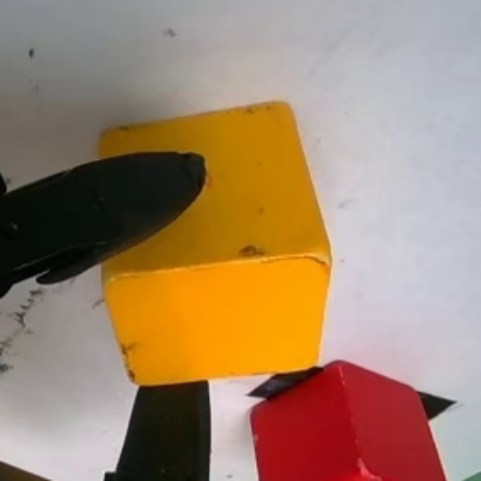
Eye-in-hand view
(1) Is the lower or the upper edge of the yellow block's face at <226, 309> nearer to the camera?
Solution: Upper.
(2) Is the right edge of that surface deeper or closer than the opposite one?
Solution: Deeper.
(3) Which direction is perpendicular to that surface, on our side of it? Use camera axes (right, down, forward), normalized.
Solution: x=0.18, y=0.70, z=-0.69
